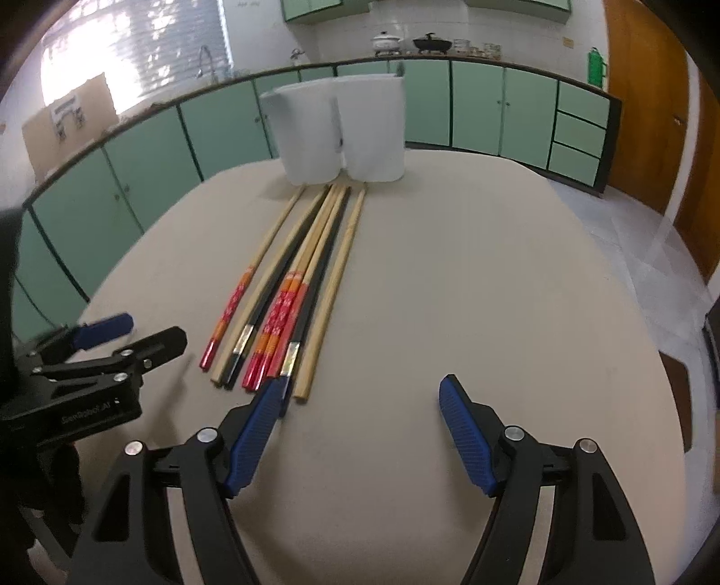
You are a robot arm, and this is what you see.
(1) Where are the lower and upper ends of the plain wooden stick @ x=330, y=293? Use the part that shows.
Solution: x=297, y=401 and x=366, y=186
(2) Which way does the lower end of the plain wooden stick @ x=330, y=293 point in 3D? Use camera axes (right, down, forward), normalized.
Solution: x=-0.16, y=0.73, z=-0.67
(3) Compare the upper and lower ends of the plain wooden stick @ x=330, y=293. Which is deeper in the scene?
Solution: the upper end
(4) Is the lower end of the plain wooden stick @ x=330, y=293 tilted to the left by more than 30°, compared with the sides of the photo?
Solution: no
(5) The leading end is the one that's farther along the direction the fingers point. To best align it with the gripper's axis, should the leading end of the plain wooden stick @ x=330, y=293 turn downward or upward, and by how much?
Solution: turn it 35° downward
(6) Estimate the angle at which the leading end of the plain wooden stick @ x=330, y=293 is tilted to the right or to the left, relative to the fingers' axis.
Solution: 11° to the right
